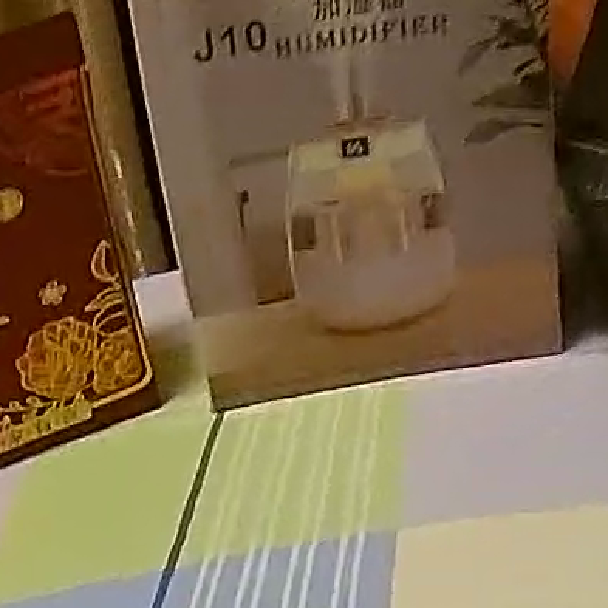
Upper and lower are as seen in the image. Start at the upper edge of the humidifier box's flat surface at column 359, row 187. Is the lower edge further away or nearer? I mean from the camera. further away
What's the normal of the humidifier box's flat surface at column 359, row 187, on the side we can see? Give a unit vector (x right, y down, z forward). [0.00, 0.37, -0.93]
